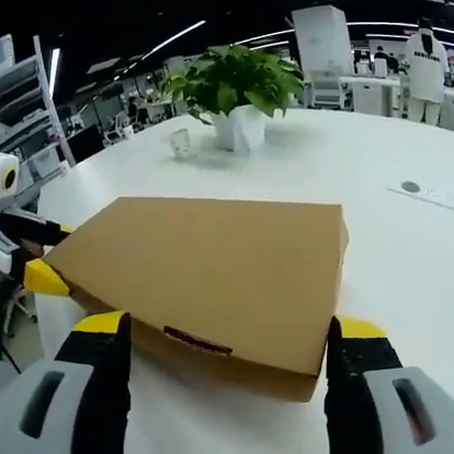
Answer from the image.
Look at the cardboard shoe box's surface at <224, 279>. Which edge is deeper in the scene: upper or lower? The upper edge.
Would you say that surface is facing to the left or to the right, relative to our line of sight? To the left.
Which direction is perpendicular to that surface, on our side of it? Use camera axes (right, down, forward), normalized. (-0.19, -0.83, -0.52)
